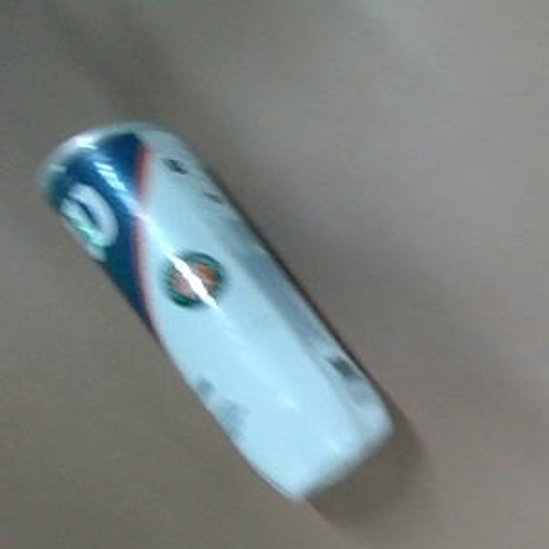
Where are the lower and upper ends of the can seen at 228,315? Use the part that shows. 347,472 and 88,130
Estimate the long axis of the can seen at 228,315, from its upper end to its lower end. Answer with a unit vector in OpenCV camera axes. [0.54, 0.78, -0.33]
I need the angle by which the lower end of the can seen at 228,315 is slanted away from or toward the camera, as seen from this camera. 20° toward the camera
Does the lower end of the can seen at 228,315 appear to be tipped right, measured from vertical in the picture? yes
